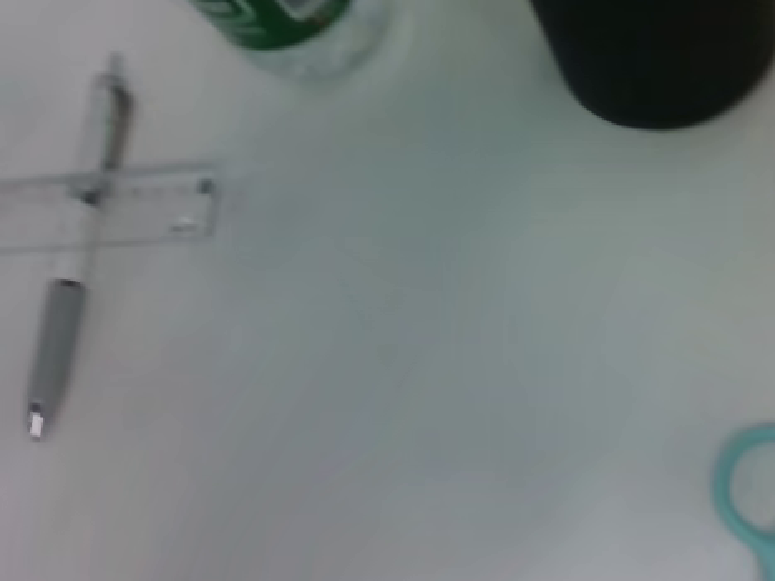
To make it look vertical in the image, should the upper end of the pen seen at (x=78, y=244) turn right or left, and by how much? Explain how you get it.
Ends: upper (x=119, y=57); lower (x=36, y=439)
Result: Turn it left by 12°.
